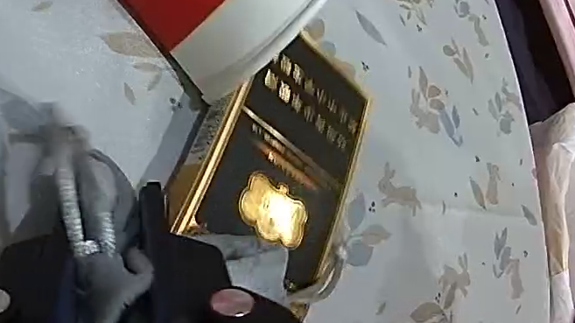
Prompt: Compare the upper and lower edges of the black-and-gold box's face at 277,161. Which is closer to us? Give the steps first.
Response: Normal (right, down, forward): (0.68, -0.16, -0.71)
Result: Lower

